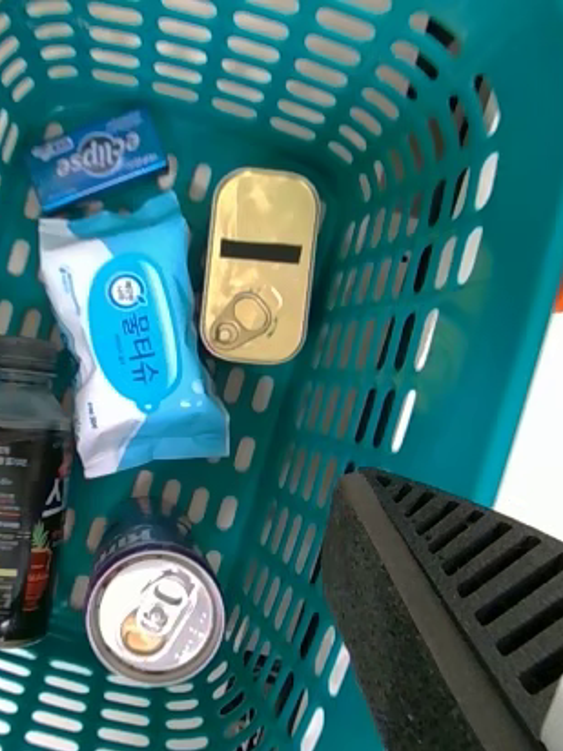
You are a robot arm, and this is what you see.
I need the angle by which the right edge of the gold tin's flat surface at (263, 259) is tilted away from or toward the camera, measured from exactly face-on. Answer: 8 degrees away from the camera.
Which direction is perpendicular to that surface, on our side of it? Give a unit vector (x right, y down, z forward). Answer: x=0.16, y=0.02, z=-0.99
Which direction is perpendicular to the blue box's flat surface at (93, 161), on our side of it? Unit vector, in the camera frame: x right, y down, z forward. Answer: x=0.15, y=-0.05, z=-0.99
